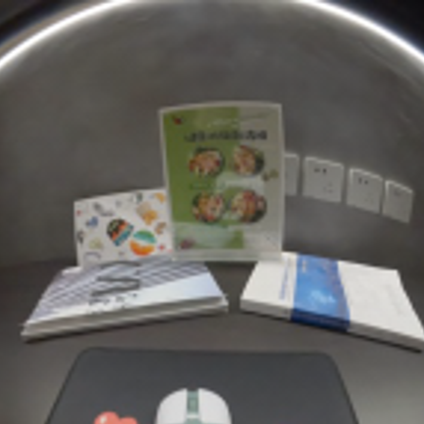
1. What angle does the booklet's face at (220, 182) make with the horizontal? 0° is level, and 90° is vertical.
89°
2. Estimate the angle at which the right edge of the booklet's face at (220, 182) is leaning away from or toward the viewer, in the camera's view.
4° toward
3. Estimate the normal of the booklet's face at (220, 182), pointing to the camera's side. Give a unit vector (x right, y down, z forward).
x=-0.10, y=0.18, z=-0.98
